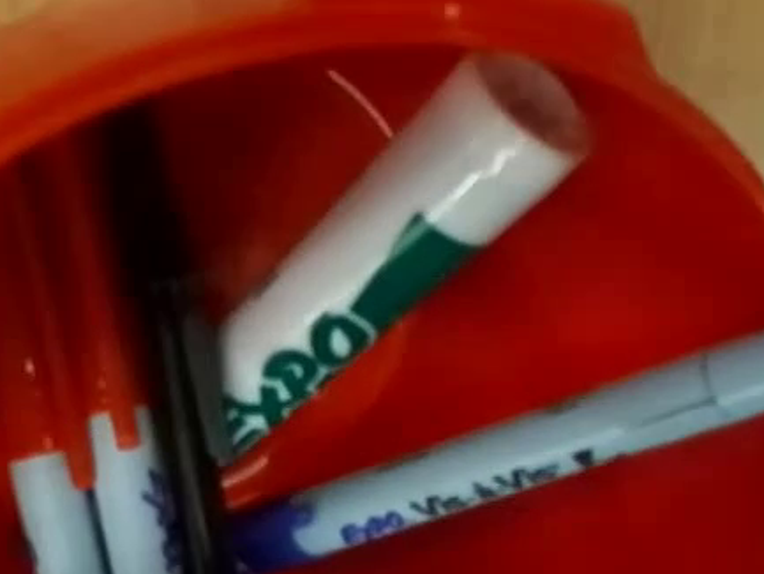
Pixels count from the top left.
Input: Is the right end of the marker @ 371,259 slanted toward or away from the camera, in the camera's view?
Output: toward the camera
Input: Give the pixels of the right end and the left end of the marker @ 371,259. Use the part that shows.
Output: 554,77 and 205,423
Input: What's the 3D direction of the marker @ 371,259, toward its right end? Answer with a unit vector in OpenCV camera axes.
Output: x=0.62, y=-0.60, z=-0.50
